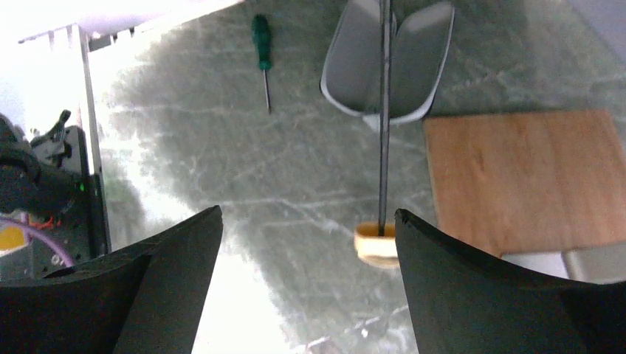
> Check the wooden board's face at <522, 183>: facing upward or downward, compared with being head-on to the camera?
up
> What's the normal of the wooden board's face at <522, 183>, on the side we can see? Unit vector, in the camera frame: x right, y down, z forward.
[-0.09, -0.34, -0.94]
